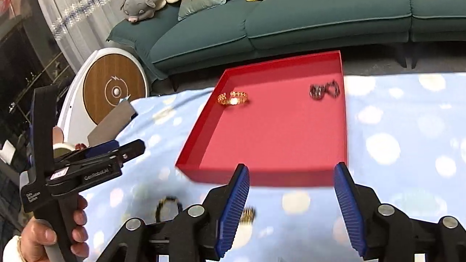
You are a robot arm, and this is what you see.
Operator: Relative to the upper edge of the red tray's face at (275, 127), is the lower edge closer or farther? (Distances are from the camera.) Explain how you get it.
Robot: Normal (right, down, forward): x=-0.43, y=-0.63, z=-0.64
Result: Closer
